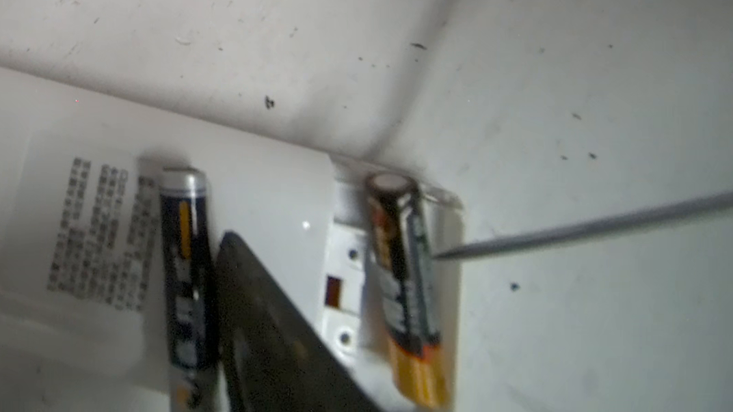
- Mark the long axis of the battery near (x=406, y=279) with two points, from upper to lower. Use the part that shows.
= (x=391, y=172) and (x=423, y=406)
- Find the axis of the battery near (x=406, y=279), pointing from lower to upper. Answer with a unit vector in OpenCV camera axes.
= (-0.03, -0.97, -0.23)
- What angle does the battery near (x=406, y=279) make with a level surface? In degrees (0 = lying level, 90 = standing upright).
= 5 deg
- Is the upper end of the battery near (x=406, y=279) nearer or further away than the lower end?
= Nearer
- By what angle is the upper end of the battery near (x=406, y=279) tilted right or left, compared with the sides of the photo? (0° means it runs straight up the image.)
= 8 deg left
